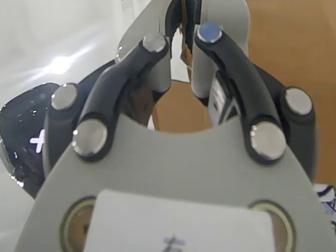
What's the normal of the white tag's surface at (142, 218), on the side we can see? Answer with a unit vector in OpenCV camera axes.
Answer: (0.00, -0.37, -0.93)
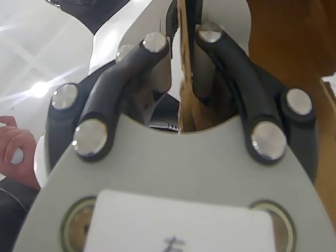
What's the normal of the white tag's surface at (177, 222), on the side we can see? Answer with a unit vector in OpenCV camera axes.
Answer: (-0.03, -0.21, -0.98)
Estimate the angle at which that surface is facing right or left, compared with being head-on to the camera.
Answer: 0 degrees.
